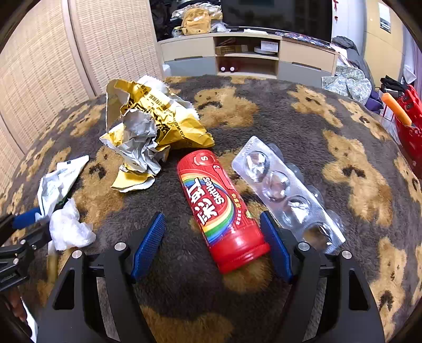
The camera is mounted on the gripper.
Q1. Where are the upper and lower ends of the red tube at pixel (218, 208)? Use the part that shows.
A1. (191, 152) and (246, 263)

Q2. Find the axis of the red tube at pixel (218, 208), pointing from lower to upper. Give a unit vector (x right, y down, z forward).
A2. x=-0.39, y=-0.73, z=0.56

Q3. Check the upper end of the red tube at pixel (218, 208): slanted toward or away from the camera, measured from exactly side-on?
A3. Away from the camera.

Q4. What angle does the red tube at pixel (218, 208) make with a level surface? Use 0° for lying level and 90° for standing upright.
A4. 3 degrees.

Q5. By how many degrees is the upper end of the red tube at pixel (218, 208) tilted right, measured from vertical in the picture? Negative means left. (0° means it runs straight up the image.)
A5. -26

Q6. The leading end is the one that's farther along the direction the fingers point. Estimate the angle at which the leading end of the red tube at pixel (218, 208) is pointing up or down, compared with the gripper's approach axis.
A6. Up by 38 degrees.

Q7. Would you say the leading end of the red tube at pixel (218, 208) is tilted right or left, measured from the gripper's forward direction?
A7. Left.

